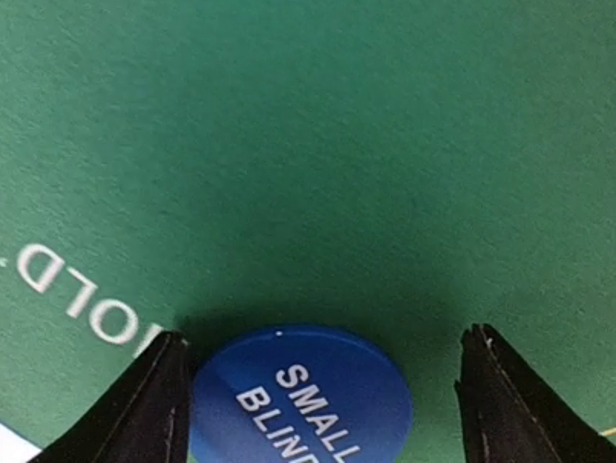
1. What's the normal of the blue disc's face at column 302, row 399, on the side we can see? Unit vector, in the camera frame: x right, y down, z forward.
x=0.05, y=0.30, z=-0.95
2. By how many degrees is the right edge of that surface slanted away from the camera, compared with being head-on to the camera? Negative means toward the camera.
3
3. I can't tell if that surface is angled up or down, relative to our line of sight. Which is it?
down
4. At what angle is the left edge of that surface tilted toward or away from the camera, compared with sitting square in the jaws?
4 degrees toward
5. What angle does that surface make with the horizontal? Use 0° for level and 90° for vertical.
3 degrees
